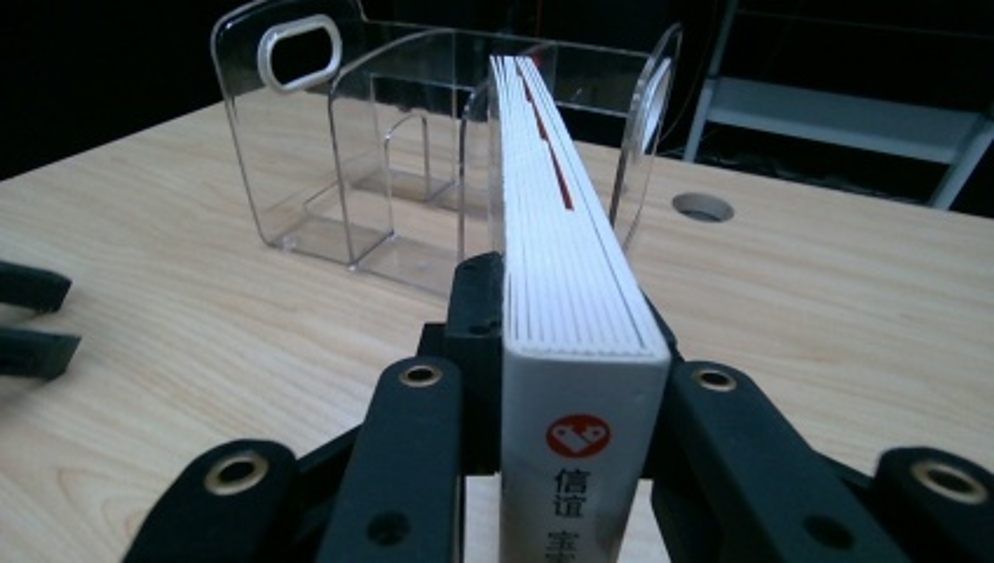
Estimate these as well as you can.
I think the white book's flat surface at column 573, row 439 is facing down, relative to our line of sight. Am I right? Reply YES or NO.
YES
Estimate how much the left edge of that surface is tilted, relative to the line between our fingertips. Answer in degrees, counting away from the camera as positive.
0
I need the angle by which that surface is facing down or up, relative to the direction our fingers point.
down by 11 degrees
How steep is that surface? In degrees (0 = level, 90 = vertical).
82 degrees
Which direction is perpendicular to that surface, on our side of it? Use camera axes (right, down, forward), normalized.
[0.00, 0.49, -0.87]
